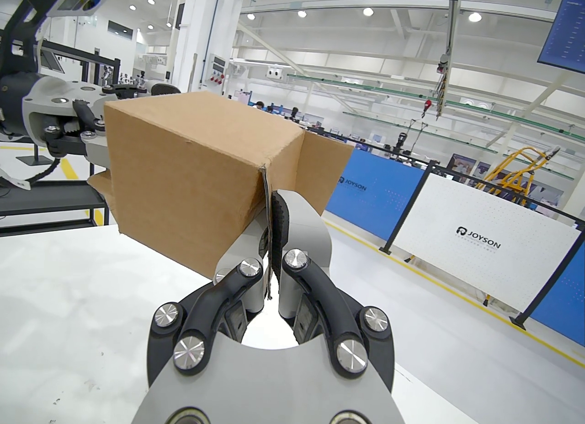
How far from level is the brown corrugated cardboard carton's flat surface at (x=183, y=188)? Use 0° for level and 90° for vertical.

77 degrees

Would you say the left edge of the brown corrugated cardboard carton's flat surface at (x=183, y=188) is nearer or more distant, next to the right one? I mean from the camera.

more distant

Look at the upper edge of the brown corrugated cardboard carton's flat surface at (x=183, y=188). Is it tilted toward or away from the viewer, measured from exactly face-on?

toward

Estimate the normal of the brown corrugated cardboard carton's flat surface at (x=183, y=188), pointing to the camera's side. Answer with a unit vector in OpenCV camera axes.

[-0.26, 0.48, -0.84]

